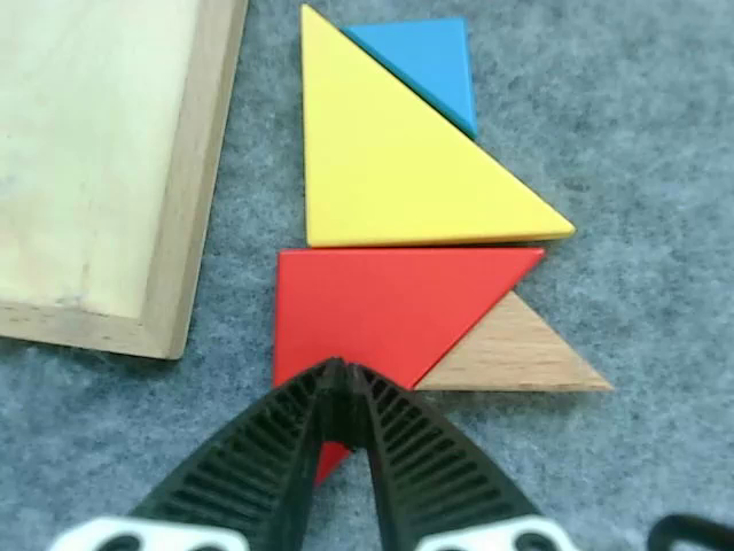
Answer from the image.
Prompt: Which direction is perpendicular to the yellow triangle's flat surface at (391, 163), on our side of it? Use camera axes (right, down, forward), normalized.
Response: x=-0.08, y=-0.16, z=-0.98

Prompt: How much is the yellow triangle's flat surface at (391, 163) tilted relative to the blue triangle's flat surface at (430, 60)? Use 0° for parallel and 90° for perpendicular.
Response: 2°.

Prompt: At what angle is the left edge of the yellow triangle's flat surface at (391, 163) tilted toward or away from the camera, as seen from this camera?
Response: Away by 2°.

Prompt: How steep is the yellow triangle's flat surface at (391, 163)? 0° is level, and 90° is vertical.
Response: 2°.

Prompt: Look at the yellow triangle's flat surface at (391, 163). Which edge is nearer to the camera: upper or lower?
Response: Lower.

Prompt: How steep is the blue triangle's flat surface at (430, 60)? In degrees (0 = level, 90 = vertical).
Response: 1°.

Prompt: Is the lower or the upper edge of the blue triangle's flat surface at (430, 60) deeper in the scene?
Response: Upper.

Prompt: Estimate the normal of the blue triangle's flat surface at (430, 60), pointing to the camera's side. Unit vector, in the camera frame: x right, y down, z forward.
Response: x=-0.08, y=-0.13, z=-0.99

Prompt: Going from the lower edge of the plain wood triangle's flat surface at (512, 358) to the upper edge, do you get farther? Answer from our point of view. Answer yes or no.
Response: Yes.

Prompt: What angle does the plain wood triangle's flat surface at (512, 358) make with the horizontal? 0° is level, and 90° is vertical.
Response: 10°.

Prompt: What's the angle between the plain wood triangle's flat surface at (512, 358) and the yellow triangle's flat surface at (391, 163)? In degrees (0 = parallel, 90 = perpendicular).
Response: 9°.

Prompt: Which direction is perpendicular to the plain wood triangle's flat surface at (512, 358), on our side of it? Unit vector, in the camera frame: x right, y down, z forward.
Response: x=-0.09, y=-0.31, z=-0.95

